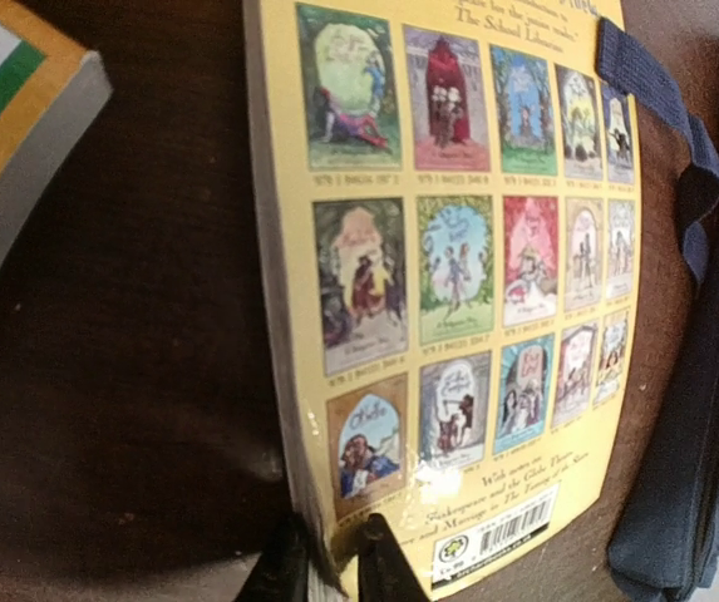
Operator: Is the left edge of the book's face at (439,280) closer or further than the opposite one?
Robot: closer
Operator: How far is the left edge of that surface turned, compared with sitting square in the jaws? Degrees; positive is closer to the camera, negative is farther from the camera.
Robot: 23
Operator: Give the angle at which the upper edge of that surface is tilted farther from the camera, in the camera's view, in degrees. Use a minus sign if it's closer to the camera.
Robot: -10
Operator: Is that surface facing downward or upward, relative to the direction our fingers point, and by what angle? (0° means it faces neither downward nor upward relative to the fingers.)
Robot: up by 12°
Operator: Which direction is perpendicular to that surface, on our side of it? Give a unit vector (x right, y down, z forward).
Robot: (0.45, 0.18, -0.87)
